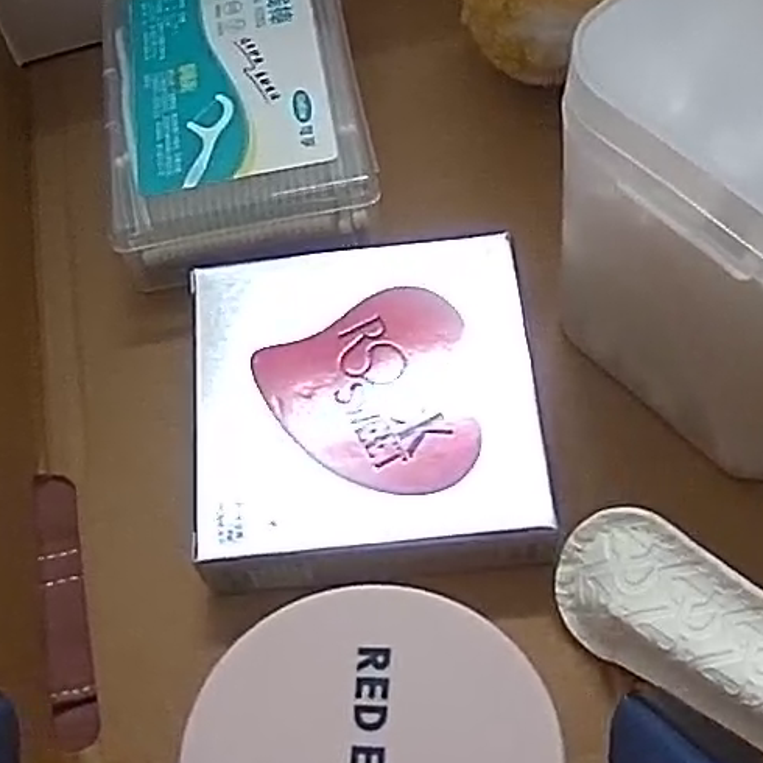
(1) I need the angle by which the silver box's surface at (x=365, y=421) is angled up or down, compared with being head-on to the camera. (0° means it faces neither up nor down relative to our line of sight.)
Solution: up by 26°
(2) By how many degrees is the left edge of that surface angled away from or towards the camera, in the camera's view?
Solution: away from the camera by 5°
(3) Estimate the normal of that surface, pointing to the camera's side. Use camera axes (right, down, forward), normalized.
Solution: [-0.06, -0.47, -0.88]
